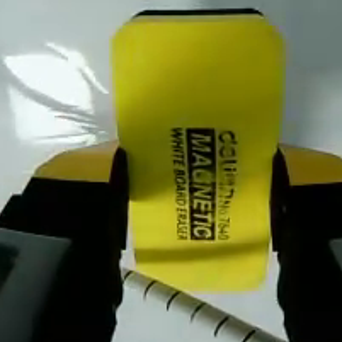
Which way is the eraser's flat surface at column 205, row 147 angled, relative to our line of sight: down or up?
down
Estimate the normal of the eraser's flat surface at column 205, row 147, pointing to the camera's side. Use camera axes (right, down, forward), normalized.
(-0.11, 0.49, -0.86)
